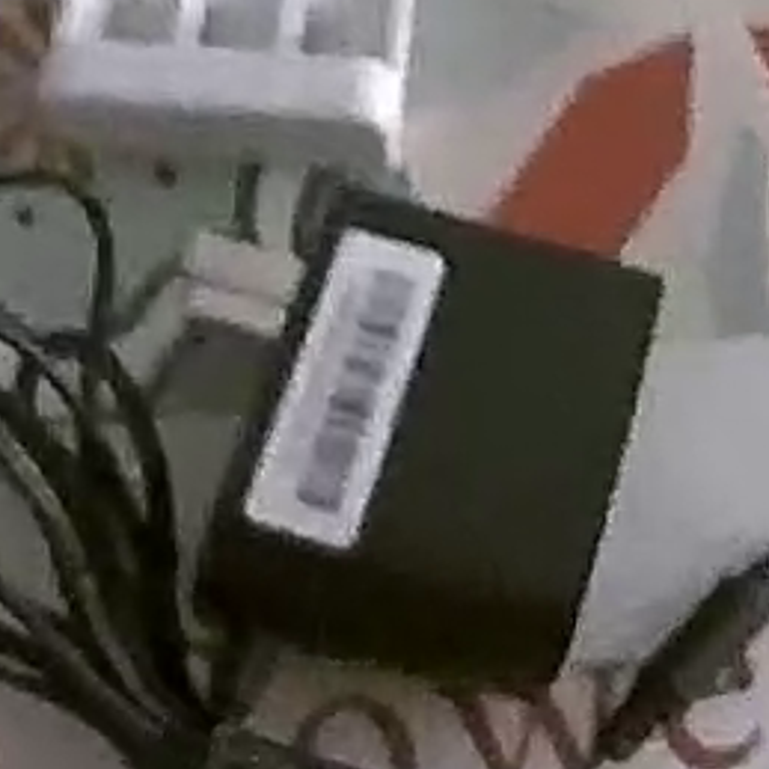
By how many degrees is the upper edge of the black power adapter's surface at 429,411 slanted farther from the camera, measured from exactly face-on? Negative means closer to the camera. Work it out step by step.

Normal (right, down, forward): x=0.09, y=-0.37, z=-0.92
Result: 21

